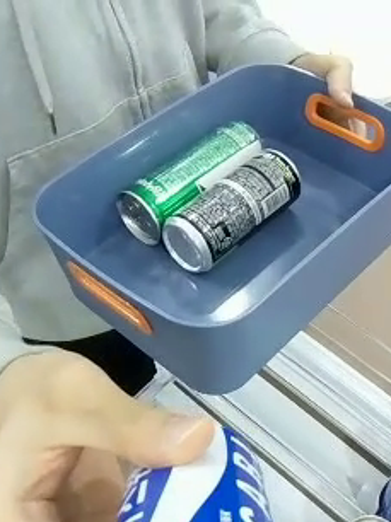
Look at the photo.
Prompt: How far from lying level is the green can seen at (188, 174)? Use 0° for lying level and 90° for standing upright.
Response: 0°

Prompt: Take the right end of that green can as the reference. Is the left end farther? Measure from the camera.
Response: no

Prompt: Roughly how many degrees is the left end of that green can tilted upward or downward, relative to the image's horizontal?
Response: downward by 35°

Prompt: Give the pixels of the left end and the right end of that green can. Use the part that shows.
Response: (123, 221) and (254, 129)

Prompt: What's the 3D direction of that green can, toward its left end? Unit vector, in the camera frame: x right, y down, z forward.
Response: (-0.72, 0.58, -0.39)

